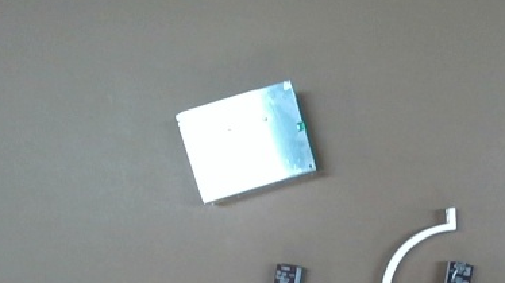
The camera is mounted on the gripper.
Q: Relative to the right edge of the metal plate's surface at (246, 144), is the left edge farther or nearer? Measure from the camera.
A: farther
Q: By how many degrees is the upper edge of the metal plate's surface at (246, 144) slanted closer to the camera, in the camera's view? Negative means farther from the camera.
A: -6
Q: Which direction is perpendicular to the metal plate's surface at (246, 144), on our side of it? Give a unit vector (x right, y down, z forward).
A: [-0.18, -0.12, -0.98]
